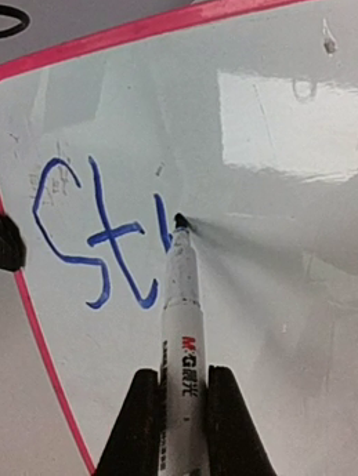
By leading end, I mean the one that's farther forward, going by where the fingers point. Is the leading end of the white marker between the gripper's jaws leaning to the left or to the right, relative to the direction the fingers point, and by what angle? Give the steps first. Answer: Ends: upper (181, 214); lower (183, 475)
Axis, lower to upper (right, down, forward): [0.00, -0.60, 0.80]
Fingers: [0.01, -0.61, 0.79]
Result: 1° left
